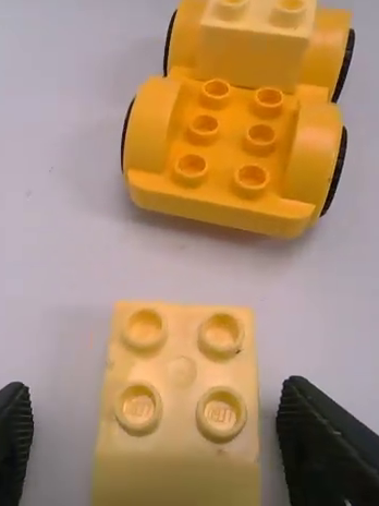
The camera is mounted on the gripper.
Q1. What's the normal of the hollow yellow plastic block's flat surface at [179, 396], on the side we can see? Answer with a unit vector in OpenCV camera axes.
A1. (0.01, -0.54, -0.84)

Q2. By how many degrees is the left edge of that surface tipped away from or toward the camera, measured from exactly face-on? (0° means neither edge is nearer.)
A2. Away from the camera by 1 degree.

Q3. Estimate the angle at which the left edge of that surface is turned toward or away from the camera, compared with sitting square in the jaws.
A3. Away from the camera by 3 degrees.

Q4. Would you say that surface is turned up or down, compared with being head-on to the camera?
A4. Up.

